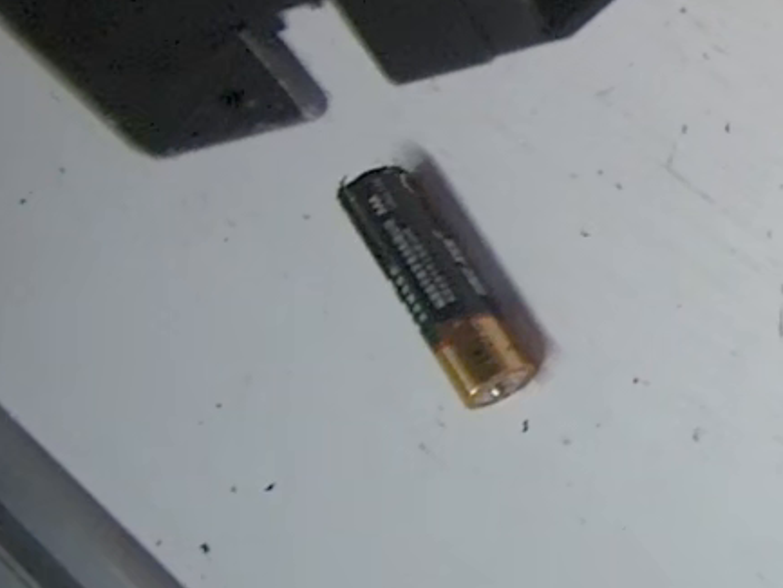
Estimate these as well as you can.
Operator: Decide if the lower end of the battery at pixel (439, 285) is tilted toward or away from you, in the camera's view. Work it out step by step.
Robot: Ends: lower (508, 394); upper (367, 172)
Axis, upper to lower (right, down, forward): [0.44, 0.80, -0.41]
Result: toward
